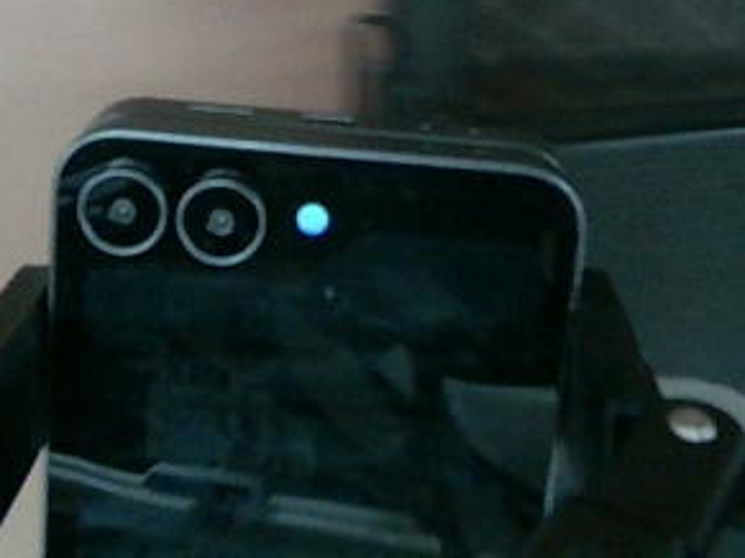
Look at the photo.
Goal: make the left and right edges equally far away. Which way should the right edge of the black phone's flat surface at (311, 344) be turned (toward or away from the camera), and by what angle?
turn it 4° away from the camera
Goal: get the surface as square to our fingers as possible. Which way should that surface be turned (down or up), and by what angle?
0°
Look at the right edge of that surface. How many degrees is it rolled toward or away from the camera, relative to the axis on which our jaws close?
0°
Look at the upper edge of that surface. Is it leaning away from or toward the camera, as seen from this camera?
toward the camera
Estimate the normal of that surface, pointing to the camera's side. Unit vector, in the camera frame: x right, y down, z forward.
x=-0.01, y=0.43, z=-0.90
